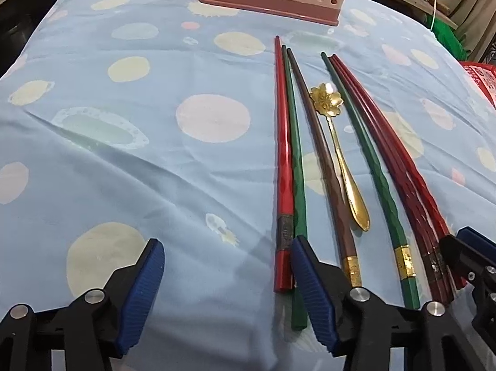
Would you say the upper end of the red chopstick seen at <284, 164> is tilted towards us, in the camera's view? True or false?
False.
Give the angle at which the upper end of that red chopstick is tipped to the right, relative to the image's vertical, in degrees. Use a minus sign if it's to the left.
-1
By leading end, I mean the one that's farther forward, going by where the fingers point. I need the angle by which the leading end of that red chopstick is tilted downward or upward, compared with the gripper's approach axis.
39° upward.
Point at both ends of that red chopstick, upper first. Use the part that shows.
<276, 36> and <283, 292>
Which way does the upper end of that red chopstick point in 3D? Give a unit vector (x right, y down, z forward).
(0.06, -0.83, 0.55)
